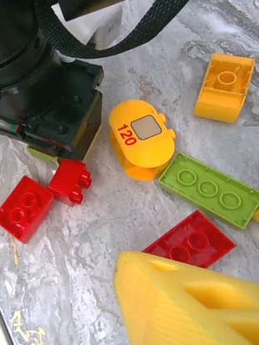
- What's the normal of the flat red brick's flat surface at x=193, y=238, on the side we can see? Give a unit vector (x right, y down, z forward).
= x=0.05, y=-0.30, z=-0.95
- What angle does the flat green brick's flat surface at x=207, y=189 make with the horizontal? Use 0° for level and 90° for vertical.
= 2 degrees
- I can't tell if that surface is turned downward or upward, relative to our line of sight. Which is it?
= up
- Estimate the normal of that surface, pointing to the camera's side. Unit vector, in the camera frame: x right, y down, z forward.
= x=0.03, y=-0.35, z=-0.94
